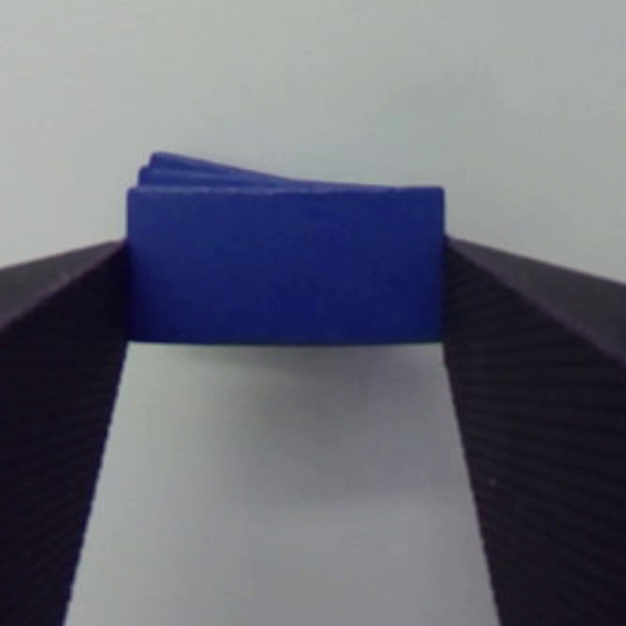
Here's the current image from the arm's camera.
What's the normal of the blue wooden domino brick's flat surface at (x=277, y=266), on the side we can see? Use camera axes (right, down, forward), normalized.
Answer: (0.01, 0.11, -0.99)
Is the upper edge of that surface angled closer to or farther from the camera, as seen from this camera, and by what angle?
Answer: 3 degrees closer to the camera.
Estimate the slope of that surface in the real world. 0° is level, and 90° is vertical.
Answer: 10 degrees.
